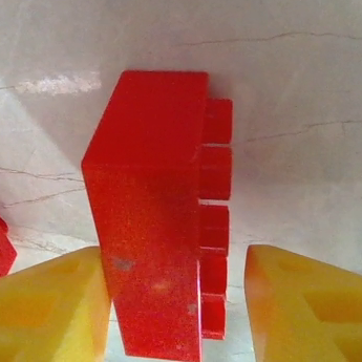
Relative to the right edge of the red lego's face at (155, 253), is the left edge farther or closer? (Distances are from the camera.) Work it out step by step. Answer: Normal (right, down, forward): x=-0.10, y=0.69, z=-0.72
Result: farther
